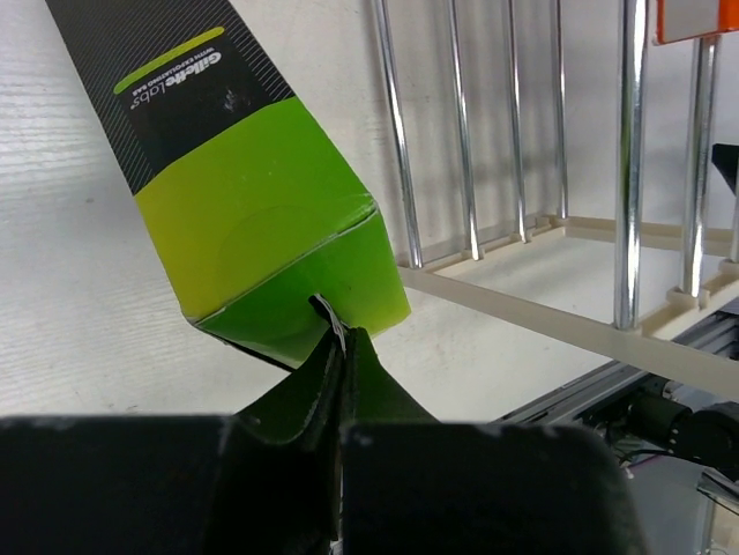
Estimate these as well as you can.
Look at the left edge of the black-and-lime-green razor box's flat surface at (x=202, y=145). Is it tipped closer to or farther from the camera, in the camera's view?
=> farther from the camera
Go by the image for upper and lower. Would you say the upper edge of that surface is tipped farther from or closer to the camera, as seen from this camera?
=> farther from the camera
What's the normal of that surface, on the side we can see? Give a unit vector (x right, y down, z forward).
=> x=-0.19, y=-0.25, z=-0.95
